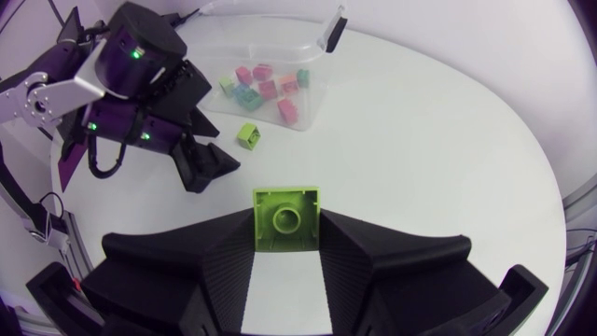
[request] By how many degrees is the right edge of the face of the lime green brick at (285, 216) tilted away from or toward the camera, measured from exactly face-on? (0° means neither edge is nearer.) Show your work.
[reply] Normal (right, down, forward): (0.05, -0.06, -1.00)
Result: 0 deg
